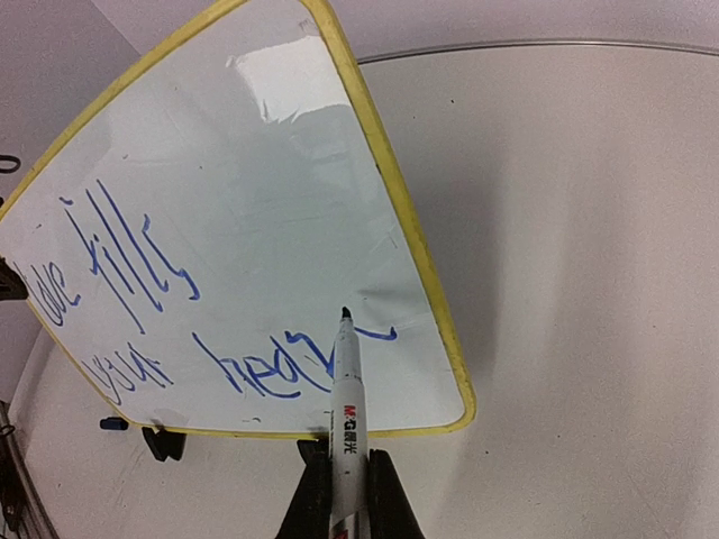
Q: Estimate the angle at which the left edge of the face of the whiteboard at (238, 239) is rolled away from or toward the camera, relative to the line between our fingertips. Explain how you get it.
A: Normal (right, down, forward): (-0.21, 0.54, -0.82)
Line between the fingertips: (1.00, -0.01, 0.02)
Result: 13 degrees away
